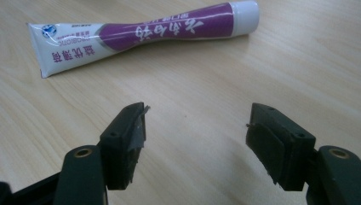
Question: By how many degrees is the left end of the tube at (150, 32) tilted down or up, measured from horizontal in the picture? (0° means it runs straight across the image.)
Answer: 9 deg down

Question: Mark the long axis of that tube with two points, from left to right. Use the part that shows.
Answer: (30, 52) and (258, 15)

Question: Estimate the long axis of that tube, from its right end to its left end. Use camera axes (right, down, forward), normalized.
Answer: (-0.99, 0.15, 0.02)

